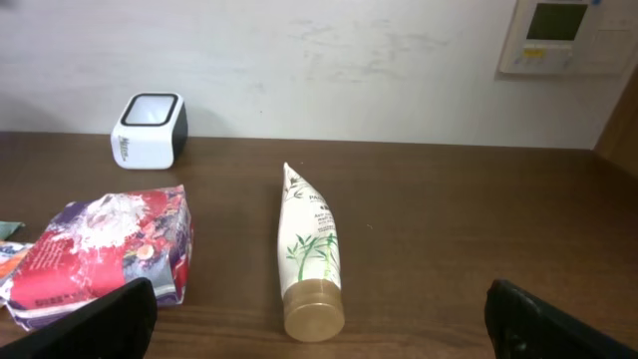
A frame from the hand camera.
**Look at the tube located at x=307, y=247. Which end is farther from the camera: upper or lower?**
Upper

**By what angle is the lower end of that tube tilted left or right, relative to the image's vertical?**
Right by 6°

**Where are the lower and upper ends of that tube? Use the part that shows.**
x=316, y=341 and x=299, y=162

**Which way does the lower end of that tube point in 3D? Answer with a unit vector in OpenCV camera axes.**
[0.10, 0.58, -0.81]

